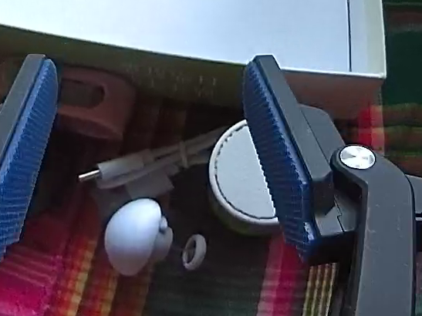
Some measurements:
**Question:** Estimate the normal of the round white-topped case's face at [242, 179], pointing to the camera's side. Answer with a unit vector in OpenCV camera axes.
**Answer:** (0.02, -0.29, -0.96)

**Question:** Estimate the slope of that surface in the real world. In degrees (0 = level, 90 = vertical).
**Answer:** 2°

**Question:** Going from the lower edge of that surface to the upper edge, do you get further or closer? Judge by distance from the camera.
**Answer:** further

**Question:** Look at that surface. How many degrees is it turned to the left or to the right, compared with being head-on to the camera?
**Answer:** right by 5°

